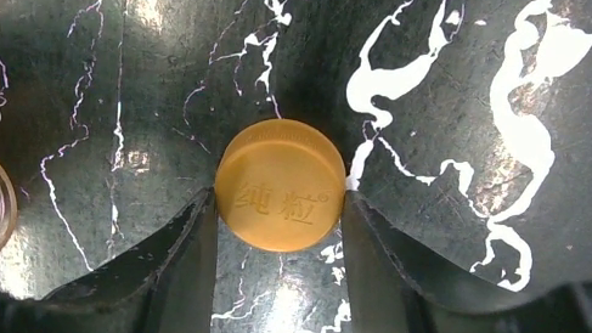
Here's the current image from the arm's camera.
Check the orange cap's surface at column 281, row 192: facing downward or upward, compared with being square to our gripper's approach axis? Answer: upward
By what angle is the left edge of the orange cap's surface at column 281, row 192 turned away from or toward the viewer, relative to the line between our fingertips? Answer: away from the viewer by 3°
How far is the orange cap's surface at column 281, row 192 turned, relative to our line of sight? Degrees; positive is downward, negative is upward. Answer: 27
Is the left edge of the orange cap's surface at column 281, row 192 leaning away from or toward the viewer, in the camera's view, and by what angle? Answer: away from the viewer by 4°
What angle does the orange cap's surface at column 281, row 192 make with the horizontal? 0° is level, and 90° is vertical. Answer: 4°
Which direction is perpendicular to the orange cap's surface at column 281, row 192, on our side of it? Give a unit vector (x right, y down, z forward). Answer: [-0.03, 0.40, -0.92]
